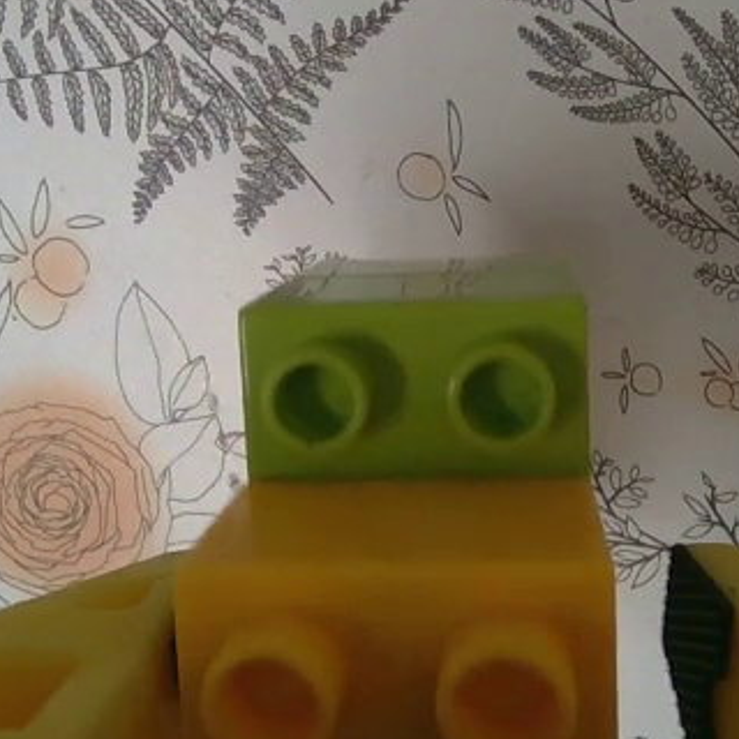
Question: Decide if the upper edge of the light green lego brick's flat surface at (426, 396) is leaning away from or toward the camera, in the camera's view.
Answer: toward

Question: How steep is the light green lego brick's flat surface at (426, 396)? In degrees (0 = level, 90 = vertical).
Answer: 7 deg

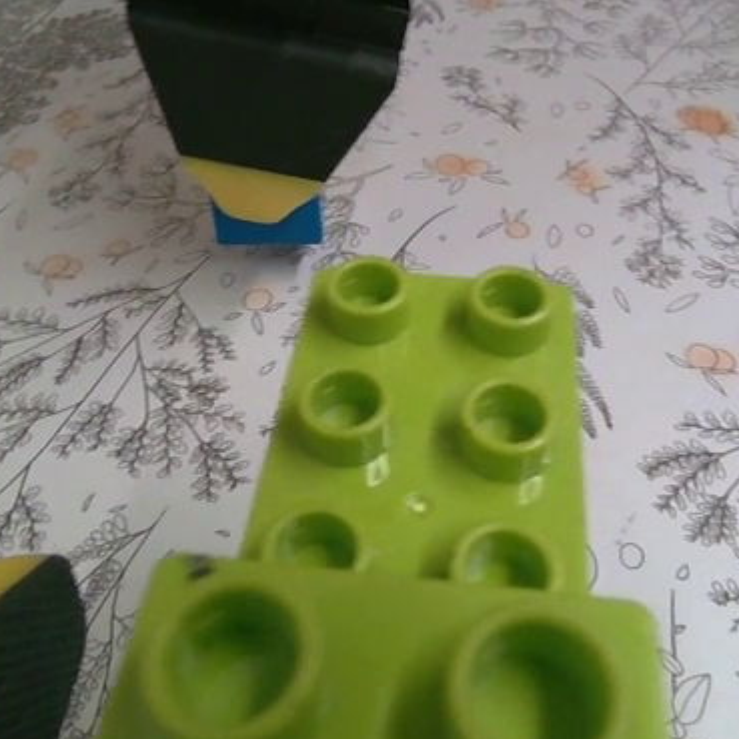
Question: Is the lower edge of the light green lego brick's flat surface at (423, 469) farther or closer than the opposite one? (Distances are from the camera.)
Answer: closer

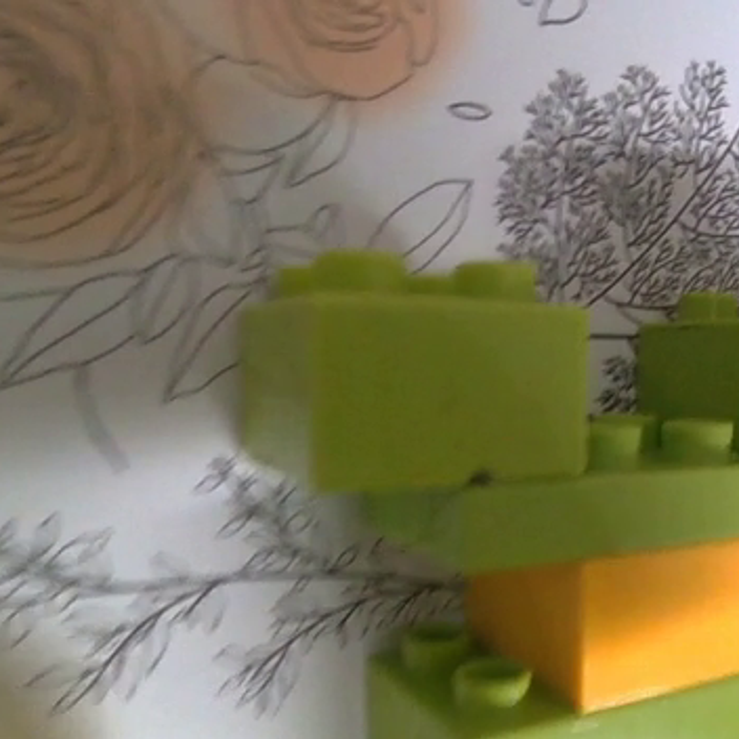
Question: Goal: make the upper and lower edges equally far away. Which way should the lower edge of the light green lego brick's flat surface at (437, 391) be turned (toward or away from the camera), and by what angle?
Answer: turn it toward the camera by 1 deg

